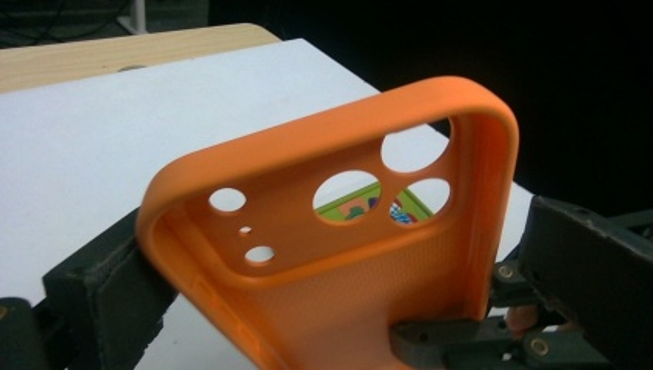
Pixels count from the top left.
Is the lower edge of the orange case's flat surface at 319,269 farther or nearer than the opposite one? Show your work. Normal (right, down, forward): [0.16, 0.56, -0.81]
Result: farther
